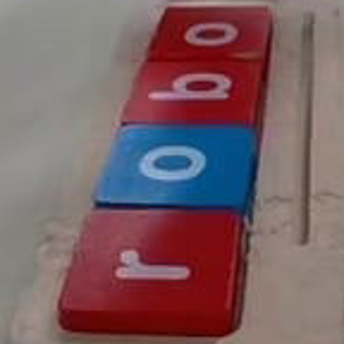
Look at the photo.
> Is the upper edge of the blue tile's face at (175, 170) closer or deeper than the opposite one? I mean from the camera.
deeper
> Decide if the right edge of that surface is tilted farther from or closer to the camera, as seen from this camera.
closer
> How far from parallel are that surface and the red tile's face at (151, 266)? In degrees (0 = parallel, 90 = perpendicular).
2°
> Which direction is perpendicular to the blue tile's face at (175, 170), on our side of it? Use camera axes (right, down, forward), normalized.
x=-0.09, y=-0.84, z=-0.54
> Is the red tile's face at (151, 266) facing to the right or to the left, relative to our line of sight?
left
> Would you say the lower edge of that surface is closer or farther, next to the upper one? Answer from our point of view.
closer
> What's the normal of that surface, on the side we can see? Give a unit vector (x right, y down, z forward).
x=-0.09, y=-0.82, z=-0.56
